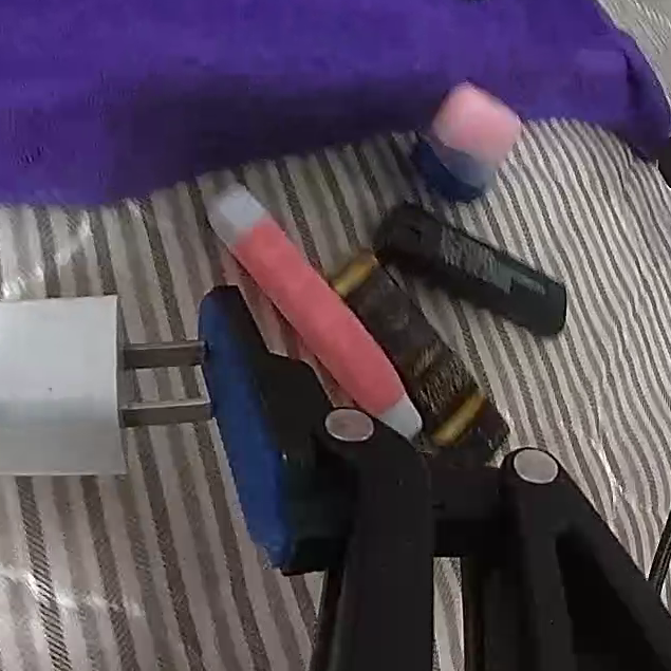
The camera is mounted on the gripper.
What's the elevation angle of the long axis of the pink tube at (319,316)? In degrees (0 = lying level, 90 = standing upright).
1 deg

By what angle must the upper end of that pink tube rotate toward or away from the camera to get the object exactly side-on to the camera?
Turn it 3 deg away from the camera

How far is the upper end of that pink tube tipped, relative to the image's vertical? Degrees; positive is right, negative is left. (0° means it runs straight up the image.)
-40

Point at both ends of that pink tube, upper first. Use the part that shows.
(218,196) and (416,436)

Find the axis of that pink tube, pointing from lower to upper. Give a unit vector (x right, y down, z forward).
x=-0.64, y=-0.76, z=-0.09

